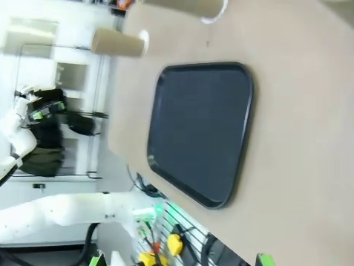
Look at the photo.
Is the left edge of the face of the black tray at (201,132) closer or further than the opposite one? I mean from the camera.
Further
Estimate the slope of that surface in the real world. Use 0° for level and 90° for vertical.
0 degrees
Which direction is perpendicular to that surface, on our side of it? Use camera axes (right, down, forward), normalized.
[-0.86, -0.08, -0.51]
